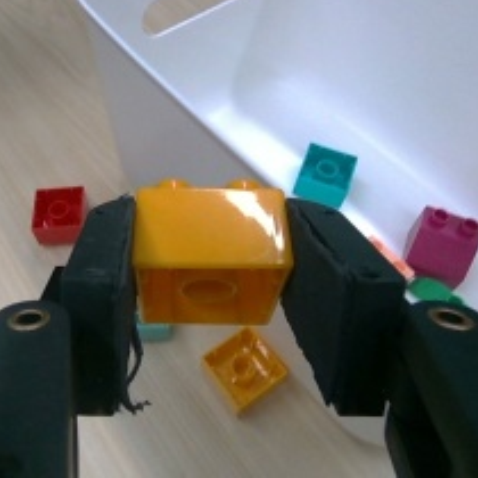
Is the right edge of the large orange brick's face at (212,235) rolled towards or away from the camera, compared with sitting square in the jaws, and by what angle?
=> 1° towards.
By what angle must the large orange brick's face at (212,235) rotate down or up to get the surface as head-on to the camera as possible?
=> Turn it 32° down.
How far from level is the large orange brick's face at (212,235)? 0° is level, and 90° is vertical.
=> 3°.
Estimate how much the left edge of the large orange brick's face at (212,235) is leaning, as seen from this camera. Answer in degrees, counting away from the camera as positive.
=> -4
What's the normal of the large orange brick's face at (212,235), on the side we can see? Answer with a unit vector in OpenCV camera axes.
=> [0.11, -0.53, -0.84]
